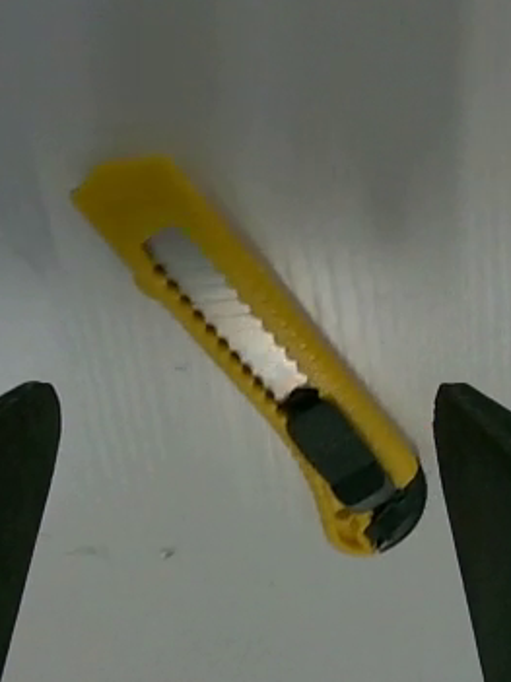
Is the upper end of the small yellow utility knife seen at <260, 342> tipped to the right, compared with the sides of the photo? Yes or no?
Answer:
no
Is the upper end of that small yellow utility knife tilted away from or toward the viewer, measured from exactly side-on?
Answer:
toward
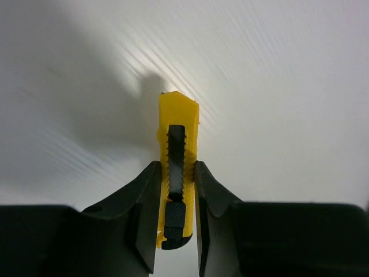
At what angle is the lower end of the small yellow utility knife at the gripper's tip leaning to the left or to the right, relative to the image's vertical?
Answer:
left by 2°
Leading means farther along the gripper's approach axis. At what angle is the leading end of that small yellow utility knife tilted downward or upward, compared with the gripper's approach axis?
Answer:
up by 60°
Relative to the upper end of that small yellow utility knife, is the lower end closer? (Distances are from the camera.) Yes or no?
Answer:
no
